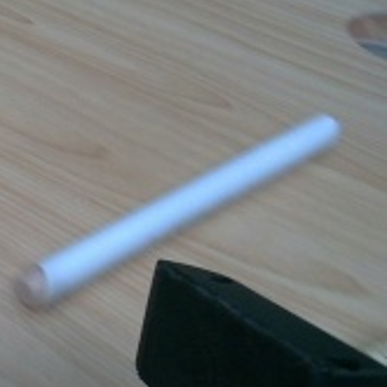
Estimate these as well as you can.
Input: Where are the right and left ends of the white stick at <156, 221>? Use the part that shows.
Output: <337, 123> and <19, 295>
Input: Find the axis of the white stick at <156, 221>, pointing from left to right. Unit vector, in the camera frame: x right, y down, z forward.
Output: x=0.59, y=-0.35, z=0.73
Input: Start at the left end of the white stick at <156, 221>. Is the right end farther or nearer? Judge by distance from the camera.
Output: farther
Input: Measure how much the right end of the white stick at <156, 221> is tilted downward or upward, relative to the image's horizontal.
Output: 28 deg up
